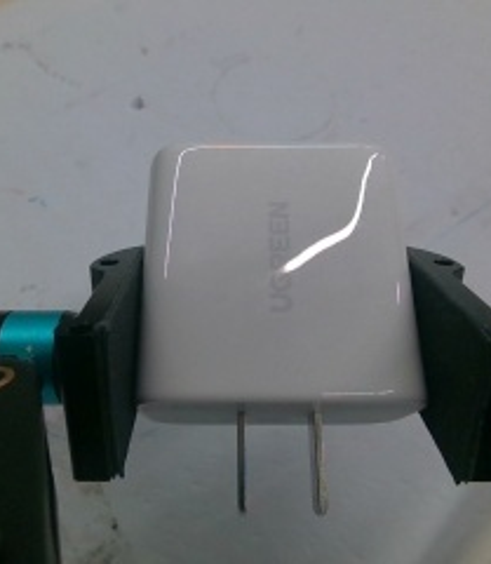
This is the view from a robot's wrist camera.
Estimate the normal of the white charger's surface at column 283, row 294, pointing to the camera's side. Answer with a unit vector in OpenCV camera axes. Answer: (0.01, -0.36, -0.93)
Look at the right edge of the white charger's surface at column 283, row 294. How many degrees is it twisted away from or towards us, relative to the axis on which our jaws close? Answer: 1° towards
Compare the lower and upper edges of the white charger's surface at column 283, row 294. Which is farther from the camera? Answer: upper
